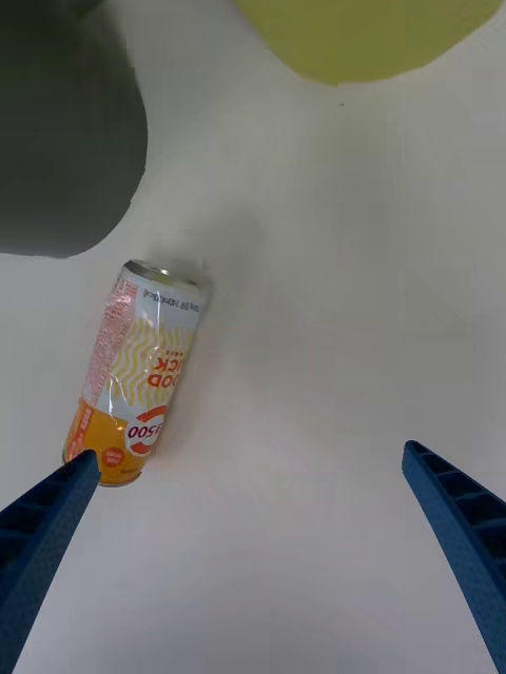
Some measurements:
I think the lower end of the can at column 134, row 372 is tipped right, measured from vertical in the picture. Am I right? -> no
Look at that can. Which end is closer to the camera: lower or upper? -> upper
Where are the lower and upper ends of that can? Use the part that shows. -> column 100, row 483 and column 165, row 269
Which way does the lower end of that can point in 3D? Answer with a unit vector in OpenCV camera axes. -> (-0.33, 0.93, 0.16)
